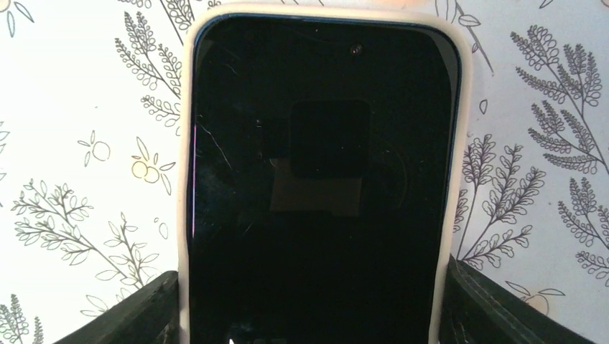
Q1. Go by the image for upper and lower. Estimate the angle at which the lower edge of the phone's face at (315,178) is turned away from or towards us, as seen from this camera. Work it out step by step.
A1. Normal (right, down, forward): [0.01, 0.10, -1.00]
Result: 7 degrees away

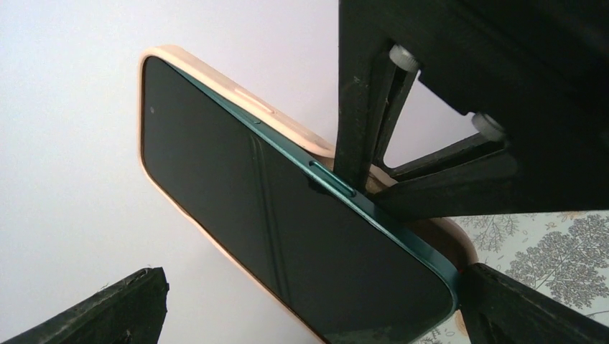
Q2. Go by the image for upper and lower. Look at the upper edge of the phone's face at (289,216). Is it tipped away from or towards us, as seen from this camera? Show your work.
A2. Normal (right, down, forward): [-0.56, 0.42, -0.71]
Result: towards

